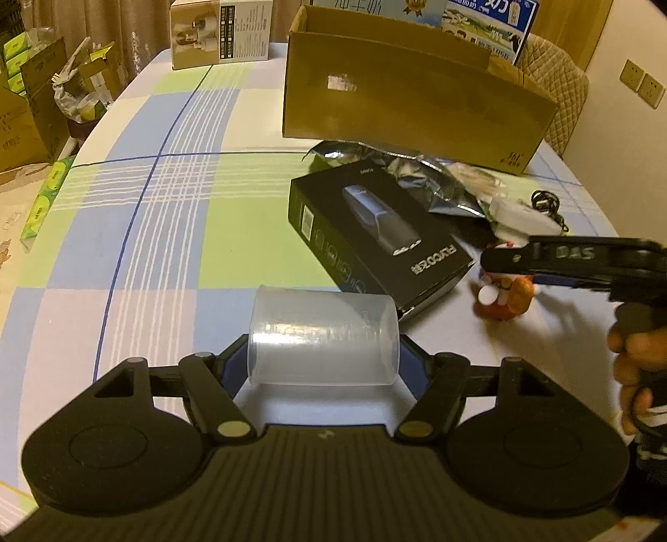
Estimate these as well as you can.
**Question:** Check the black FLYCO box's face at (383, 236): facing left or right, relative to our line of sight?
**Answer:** Right

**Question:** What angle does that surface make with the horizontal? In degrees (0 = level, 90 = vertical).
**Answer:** 1°

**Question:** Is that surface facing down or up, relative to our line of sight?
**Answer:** Up

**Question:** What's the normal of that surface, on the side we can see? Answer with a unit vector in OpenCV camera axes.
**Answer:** (0.14, -0.57, -0.81)

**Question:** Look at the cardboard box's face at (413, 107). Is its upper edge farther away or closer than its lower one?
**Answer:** Closer

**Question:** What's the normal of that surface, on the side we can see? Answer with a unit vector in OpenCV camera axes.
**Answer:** (0.03, 0.85, -0.53)

